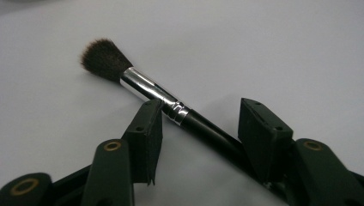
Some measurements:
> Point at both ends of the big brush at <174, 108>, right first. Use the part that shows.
<260, 170> and <88, 45>
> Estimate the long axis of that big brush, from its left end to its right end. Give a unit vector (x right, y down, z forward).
(0.80, 0.57, -0.19)
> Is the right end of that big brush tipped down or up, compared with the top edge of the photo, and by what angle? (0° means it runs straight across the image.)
36 degrees down
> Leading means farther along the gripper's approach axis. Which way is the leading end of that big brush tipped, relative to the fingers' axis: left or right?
Left
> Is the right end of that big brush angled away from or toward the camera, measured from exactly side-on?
Toward the camera
